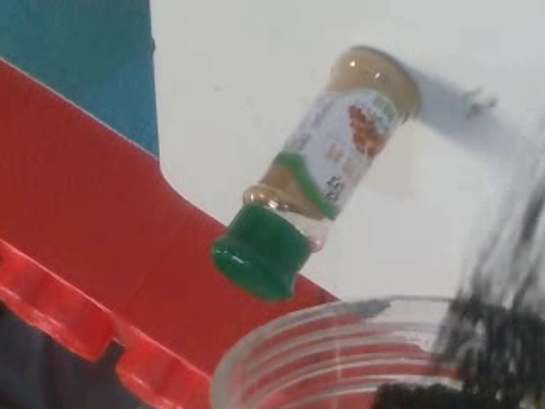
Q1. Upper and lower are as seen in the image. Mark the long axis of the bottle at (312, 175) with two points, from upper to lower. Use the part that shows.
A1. (390, 57) and (239, 285)

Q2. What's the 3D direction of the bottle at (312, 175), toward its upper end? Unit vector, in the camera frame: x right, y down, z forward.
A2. [0.53, -0.79, 0.31]

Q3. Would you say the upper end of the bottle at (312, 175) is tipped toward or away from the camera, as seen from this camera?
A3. Away

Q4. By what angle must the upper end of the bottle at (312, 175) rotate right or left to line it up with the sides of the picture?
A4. Turn it left by 33°

